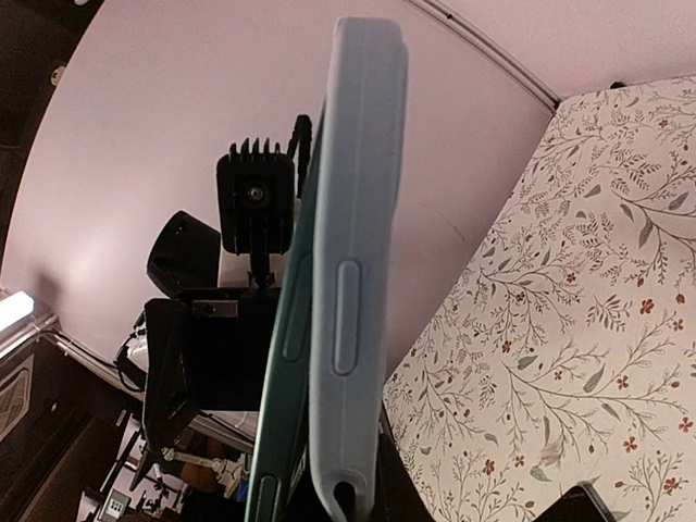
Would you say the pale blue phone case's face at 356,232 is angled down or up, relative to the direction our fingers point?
Up.
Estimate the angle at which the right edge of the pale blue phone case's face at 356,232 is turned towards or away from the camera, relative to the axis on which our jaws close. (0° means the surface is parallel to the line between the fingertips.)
Away from the camera by 2 deg.
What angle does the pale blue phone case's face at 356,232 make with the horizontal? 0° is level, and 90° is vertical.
80 deg.
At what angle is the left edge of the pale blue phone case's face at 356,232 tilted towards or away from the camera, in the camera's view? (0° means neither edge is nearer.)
Towards the camera by 2 deg.
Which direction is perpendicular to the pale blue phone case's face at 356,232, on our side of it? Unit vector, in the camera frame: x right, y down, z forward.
x=0.02, y=0.04, z=-1.00
